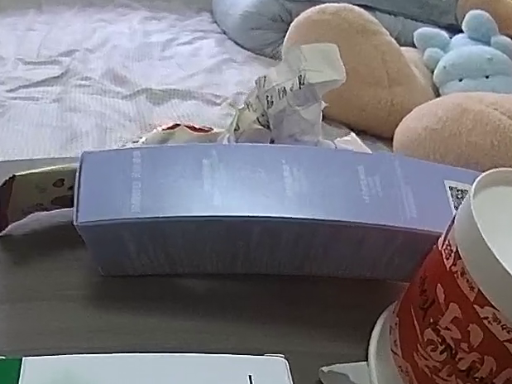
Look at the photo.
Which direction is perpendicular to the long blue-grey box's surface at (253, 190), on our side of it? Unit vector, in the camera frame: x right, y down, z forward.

[0.08, -0.57, -0.82]

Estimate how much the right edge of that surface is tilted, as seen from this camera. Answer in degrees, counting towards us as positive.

-5

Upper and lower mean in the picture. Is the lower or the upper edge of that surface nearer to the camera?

lower

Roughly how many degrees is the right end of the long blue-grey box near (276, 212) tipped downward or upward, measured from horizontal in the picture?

0 deg

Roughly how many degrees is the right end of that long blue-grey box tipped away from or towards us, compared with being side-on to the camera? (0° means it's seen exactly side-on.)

away by 6 deg

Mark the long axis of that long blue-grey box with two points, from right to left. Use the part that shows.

(477, 227) and (74, 225)

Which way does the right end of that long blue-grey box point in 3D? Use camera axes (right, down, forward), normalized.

[1.00, -0.04, 0.06]

